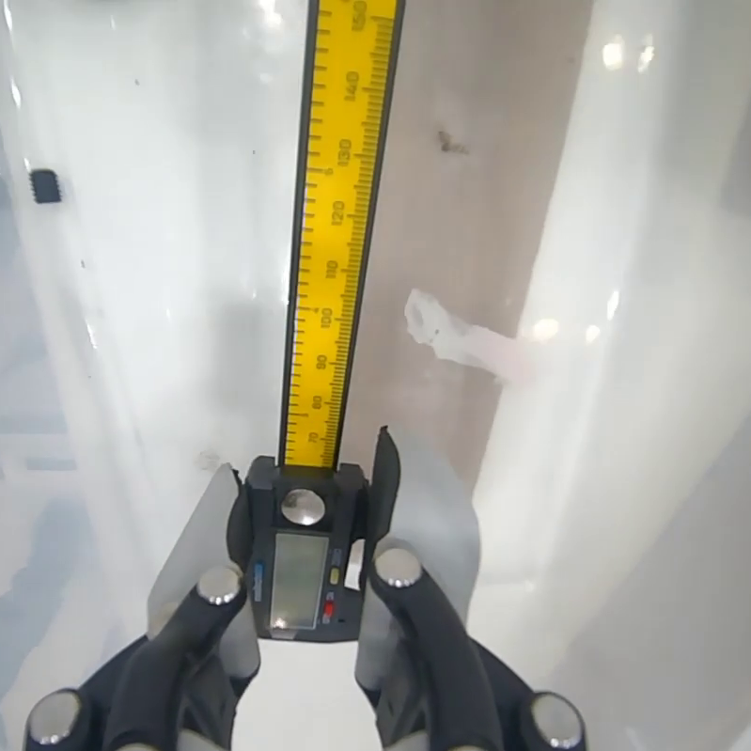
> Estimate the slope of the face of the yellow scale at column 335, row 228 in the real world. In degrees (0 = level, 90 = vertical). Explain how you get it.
Normal (right, down, forward): [0.15, 0.32, -0.94]
Up: [0.15, 0.33, -0.93]
Result: 0°
